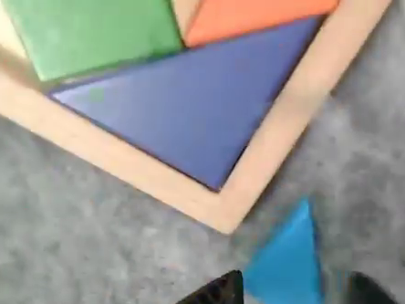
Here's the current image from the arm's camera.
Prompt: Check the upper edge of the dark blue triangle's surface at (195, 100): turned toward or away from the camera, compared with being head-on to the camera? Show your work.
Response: Normal (right, down, forward): [-0.13, 0.28, -0.95]
Result: Toward

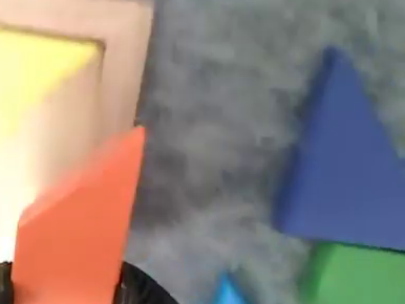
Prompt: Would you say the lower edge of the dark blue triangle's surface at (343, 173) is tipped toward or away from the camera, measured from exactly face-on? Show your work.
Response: Normal (right, down, forward): [0.16, 0.24, -0.96]
Result: Away

